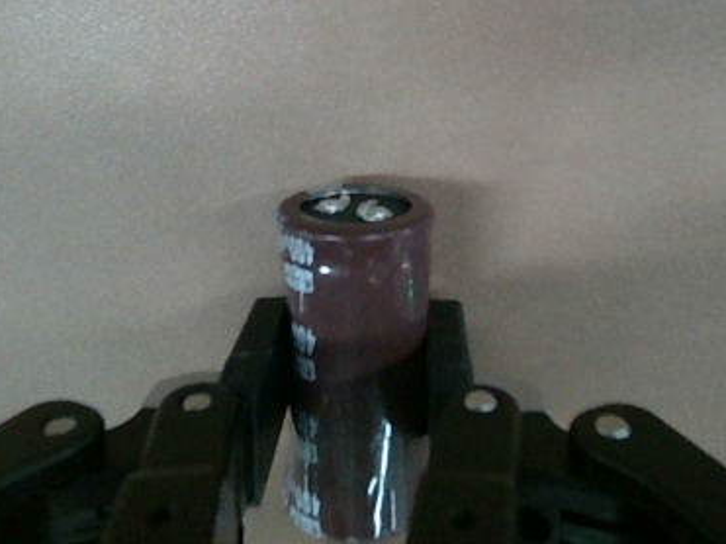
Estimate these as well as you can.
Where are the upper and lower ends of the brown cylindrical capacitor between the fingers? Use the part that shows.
(357, 184) and (356, 539)
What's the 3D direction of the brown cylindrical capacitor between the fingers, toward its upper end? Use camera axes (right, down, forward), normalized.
x=0.00, y=-0.95, z=-0.31
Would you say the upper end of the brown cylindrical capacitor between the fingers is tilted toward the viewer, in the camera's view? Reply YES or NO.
YES
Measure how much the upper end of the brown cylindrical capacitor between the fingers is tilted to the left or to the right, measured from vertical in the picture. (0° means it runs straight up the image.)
0°
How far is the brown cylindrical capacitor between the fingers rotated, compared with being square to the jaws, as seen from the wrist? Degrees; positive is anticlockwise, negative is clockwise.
-2
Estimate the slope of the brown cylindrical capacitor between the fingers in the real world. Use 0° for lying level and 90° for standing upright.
3°
